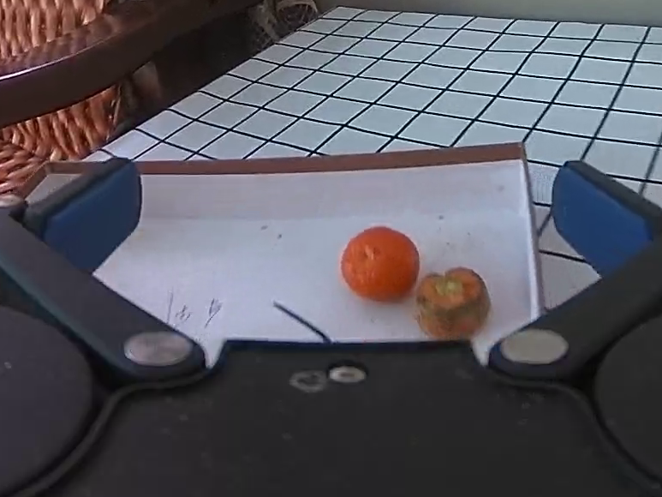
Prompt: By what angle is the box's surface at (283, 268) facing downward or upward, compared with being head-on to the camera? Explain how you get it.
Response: Normal (right, down, forward): (-0.20, -0.73, -0.66)
Result: 47 degrees upward

